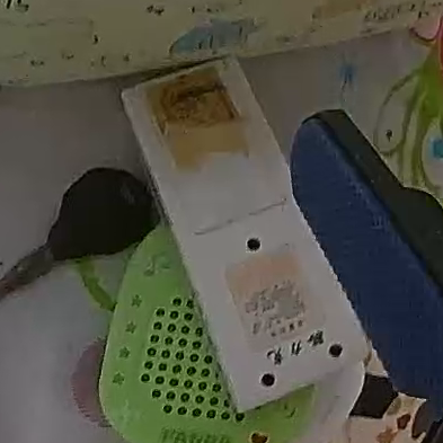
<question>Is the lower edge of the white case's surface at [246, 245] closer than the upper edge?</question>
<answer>Yes</answer>
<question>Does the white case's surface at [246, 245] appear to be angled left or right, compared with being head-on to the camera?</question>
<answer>Right</answer>
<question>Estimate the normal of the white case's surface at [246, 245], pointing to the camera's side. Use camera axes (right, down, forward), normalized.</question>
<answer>(0.11, -0.28, -0.95)</answer>
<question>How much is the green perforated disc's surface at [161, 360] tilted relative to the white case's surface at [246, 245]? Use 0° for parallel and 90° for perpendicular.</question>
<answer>4°</answer>
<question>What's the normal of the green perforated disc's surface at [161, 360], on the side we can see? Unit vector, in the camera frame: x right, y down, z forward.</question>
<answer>(0.04, -0.31, -0.95)</answer>
